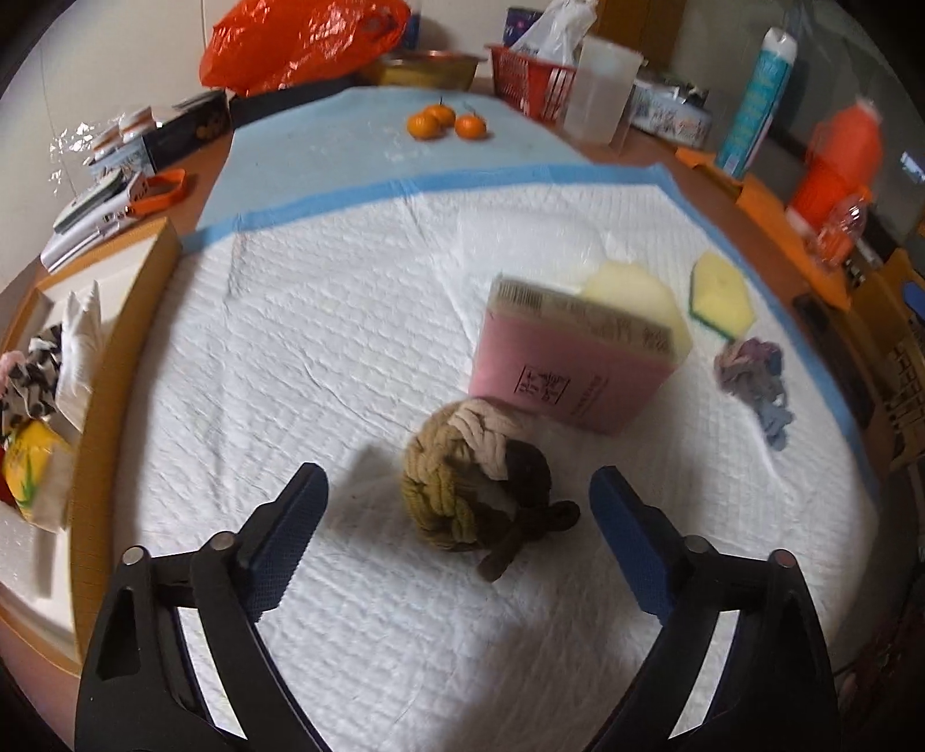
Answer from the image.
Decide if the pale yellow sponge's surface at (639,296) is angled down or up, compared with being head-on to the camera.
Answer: up
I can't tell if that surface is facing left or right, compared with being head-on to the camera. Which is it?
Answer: right
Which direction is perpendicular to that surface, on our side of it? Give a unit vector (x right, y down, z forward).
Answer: x=0.07, y=-0.41, z=-0.91
